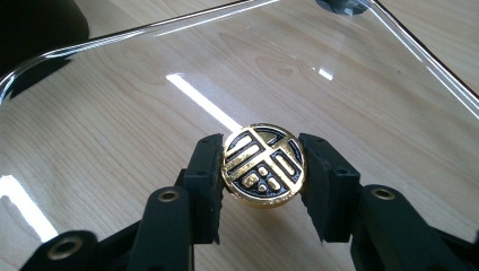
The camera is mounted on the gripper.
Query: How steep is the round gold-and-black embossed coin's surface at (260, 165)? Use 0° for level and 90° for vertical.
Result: 4°
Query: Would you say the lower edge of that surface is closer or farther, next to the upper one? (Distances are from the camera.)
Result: closer
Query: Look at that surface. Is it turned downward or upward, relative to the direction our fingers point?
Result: upward
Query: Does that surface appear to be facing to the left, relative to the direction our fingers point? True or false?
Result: true
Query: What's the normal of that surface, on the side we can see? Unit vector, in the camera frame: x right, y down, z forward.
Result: (-0.10, -0.44, -0.89)
